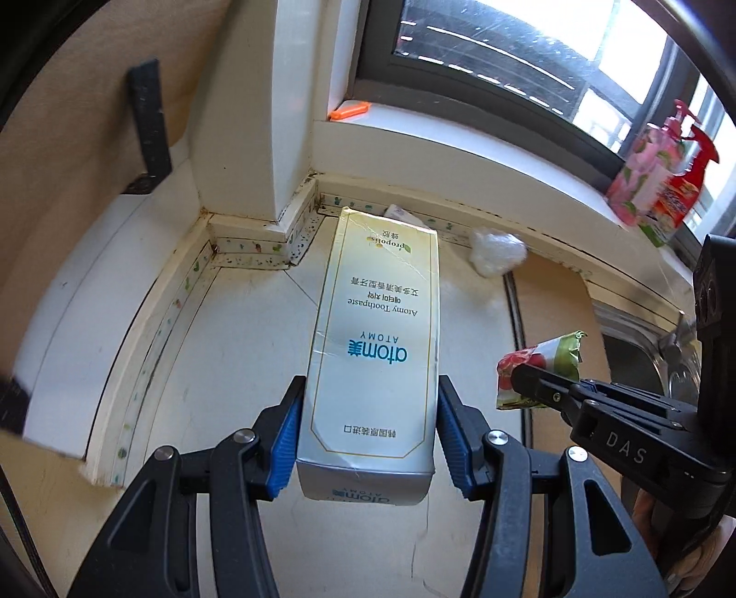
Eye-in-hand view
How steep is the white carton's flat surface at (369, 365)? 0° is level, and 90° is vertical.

10 deg

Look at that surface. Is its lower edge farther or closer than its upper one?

closer

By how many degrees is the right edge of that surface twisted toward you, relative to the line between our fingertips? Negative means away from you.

-7

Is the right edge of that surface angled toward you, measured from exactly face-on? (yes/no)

no

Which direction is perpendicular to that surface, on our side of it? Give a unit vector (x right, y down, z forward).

(0.14, -0.42, -0.90)

